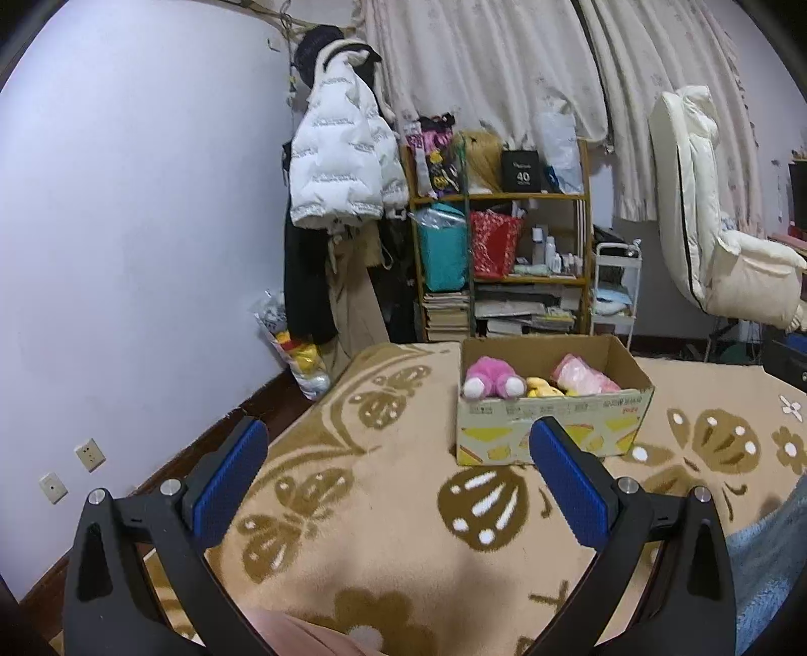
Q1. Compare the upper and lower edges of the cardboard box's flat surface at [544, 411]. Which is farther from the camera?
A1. lower

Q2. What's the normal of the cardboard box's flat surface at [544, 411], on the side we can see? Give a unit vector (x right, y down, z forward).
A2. x=-0.16, y=0.45, z=-0.88

